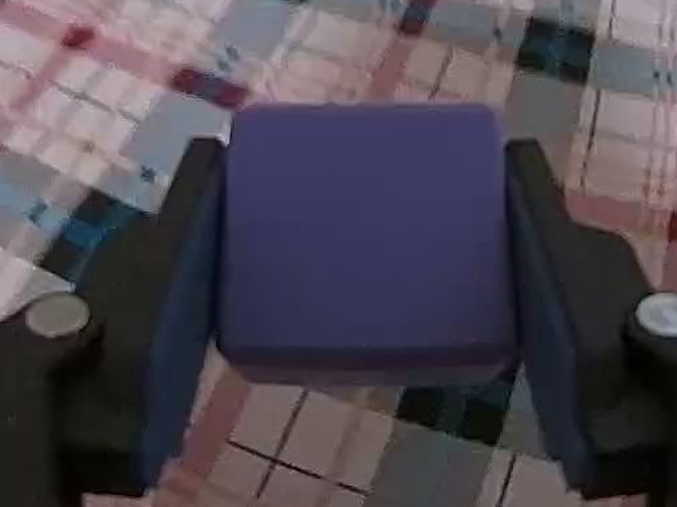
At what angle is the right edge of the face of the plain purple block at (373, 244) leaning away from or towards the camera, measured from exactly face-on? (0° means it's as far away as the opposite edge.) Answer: 1 deg towards the camera
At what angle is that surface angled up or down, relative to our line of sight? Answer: 20 deg up
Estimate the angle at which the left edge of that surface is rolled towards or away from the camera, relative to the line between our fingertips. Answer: 3 deg away from the camera
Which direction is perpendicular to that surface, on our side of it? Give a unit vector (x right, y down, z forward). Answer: x=-0.06, y=-0.34, z=-0.94
